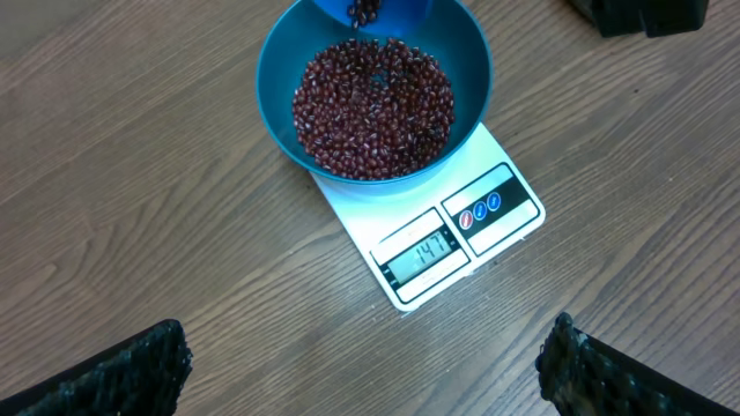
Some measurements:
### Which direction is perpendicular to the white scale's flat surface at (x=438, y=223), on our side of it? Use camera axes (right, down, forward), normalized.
(-0.03, -0.16, -0.99)

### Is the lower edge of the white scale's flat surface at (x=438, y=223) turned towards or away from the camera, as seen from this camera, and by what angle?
towards by 7°

